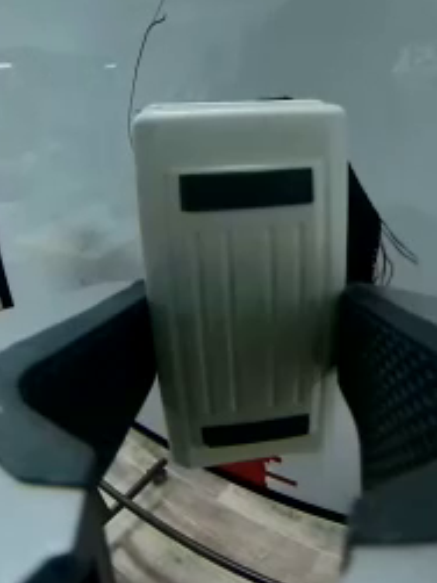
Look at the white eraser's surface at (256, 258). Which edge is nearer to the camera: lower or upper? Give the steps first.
Normal (right, down, forward): [0.05, 0.50, -0.86]
Result: The upper edge
